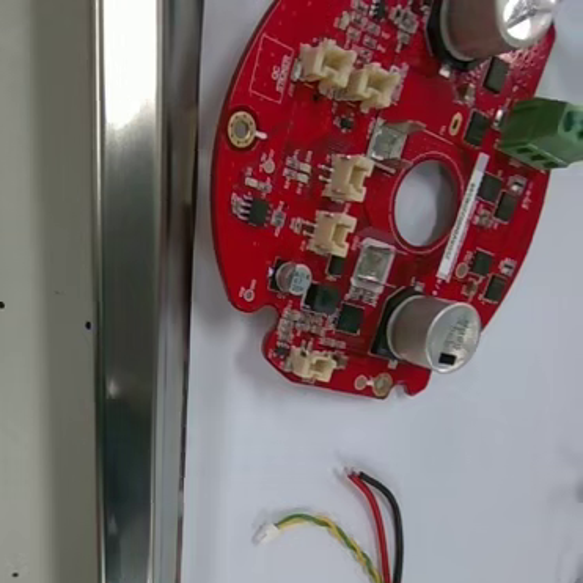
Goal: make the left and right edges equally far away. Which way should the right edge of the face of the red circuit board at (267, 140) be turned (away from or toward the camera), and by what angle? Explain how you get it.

Normal (right, down, forward): x=0.46, y=0.15, z=-0.87
Result: turn it 25° toward the camera

